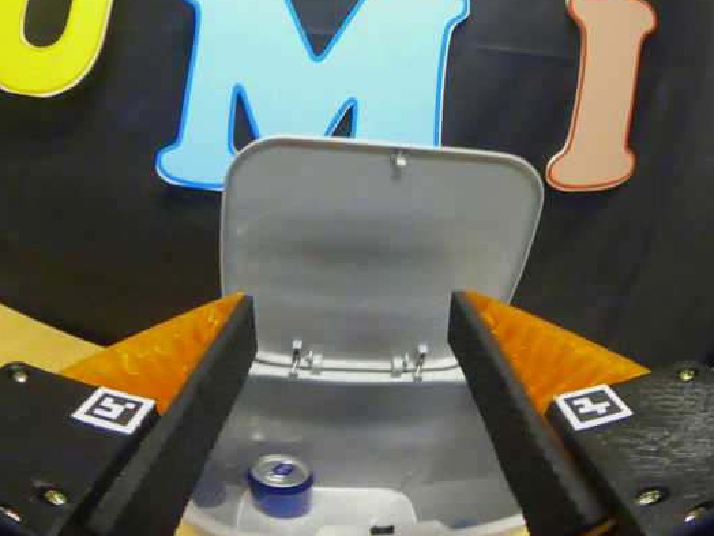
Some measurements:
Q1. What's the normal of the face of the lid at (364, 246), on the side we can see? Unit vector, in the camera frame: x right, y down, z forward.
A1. [0.05, 0.56, -0.83]

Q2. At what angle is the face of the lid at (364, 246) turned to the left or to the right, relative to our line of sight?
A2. 5° to the right

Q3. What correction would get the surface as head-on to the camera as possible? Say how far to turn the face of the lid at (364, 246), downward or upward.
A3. Turn it 31° upward

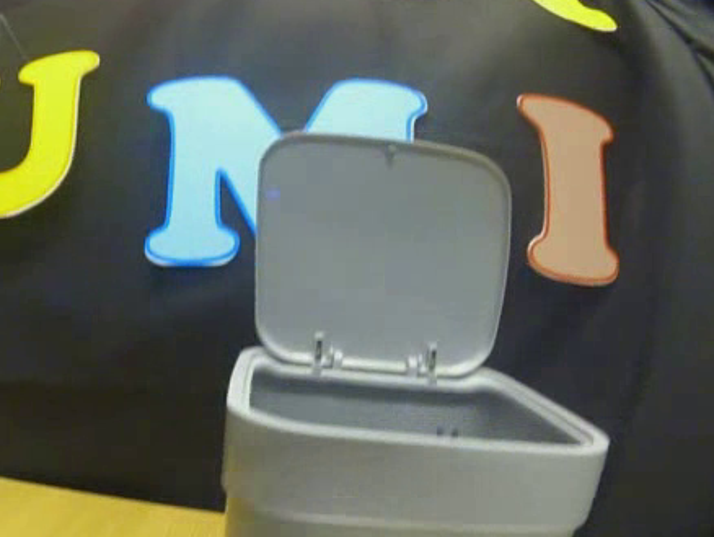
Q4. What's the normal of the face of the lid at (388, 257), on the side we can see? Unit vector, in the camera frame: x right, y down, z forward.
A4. [0.15, 0.13, -0.98]

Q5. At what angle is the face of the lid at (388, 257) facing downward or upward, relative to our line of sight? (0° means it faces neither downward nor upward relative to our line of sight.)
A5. 6° downward

